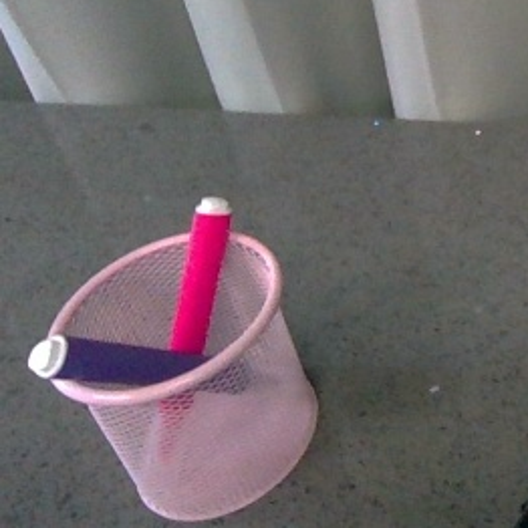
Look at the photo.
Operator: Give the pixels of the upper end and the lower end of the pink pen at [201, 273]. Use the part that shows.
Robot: [217, 198] and [185, 353]
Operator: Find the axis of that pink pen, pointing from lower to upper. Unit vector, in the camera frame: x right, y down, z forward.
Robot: (0.14, -0.96, -0.25)
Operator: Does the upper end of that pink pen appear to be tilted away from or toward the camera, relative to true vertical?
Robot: away
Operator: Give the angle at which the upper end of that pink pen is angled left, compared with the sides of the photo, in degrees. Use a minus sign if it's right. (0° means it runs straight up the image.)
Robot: -12
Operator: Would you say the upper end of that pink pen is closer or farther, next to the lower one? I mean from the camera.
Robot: closer
